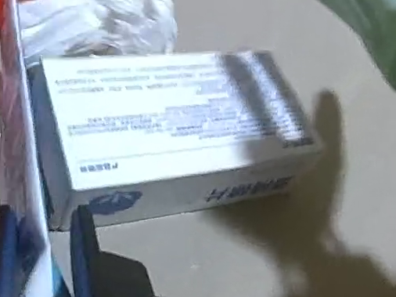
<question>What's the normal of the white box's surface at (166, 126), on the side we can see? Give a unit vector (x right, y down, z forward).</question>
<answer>x=0.34, y=-0.57, z=-0.74</answer>
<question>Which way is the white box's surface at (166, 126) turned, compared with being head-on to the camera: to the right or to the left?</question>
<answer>Right.</answer>
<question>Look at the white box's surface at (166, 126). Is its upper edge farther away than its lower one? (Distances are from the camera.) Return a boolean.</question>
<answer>True</answer>
